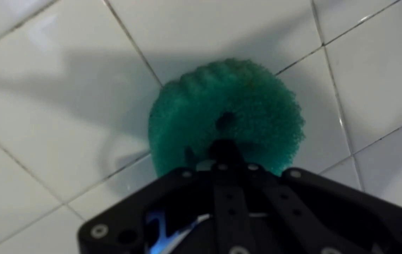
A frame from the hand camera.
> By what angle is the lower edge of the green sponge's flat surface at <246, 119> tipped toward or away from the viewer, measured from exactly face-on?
Away by 24°.
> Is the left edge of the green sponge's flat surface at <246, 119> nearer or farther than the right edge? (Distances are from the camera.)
Nearer.
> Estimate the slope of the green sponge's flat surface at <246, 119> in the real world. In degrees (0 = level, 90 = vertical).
6°.
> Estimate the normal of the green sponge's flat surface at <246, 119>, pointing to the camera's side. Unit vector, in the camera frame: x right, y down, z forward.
[0.16, 0.41, -0.90]
